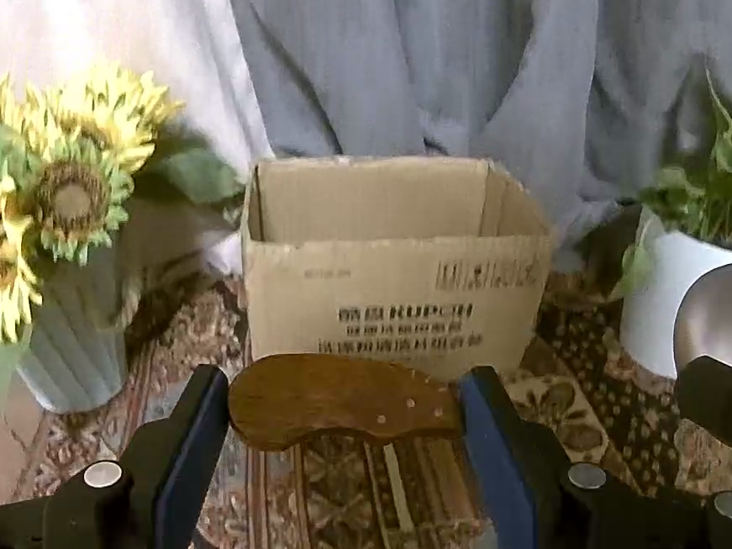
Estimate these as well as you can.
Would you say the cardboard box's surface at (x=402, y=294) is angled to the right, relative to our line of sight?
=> yes
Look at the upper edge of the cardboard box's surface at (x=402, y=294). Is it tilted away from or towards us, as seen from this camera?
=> towards us
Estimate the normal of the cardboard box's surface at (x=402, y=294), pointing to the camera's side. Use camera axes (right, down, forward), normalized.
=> [0.12, 0.60, -0.79]
